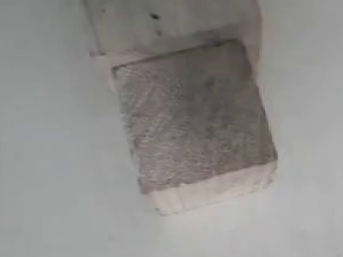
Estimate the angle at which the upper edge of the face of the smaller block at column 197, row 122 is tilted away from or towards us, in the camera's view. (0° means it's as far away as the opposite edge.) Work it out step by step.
Normal (right, down, forward): (-0.12, -0.30, -0.95)
Result: away by 18 degrees
